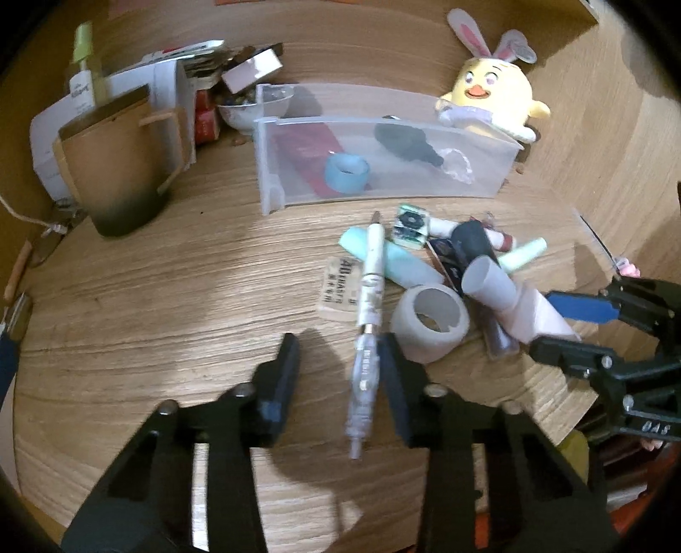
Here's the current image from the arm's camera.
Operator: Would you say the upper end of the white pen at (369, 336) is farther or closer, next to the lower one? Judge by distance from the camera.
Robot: farther
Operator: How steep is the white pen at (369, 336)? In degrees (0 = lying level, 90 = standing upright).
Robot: 7 degrees
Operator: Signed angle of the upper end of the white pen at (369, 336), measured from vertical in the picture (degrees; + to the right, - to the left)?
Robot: 5
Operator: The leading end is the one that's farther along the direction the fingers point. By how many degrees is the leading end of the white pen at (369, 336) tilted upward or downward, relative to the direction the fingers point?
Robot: upward by 42 degrees
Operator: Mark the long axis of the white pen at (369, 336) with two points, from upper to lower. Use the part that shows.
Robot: (377, 211) and (355, 458)
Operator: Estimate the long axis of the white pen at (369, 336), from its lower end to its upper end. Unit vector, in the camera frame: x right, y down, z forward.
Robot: x=0.13, y=-0.84, z=0.54
